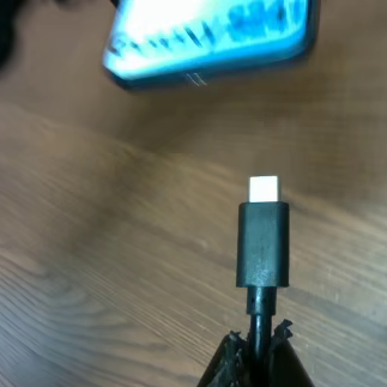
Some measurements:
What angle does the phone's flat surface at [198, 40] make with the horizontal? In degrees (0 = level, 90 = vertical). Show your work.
Normal (right, down, forward): [-0.48, -0.35, -0.81]
Up: [-0.56, -0.29, -0.78]
Result: 6°
